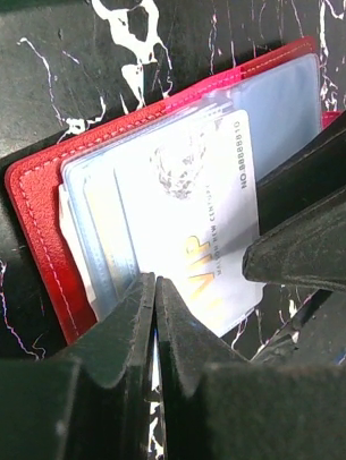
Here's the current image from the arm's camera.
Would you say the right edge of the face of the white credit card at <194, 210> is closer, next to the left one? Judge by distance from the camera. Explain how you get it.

Normal (right, down, forward): x=0.61, y=0.27, z=-0.75
Result: No

